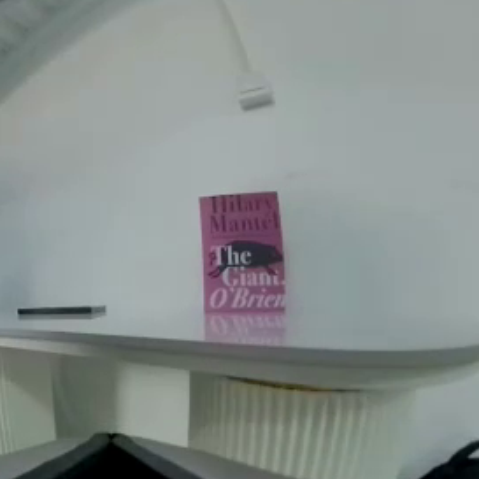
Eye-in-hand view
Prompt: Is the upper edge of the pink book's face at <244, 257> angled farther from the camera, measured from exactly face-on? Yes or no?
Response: Yes

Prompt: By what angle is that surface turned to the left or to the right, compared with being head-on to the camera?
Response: 6 deg right

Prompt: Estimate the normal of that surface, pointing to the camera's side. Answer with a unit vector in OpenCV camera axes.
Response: x=0.08, y=-0.22, z=-0.97

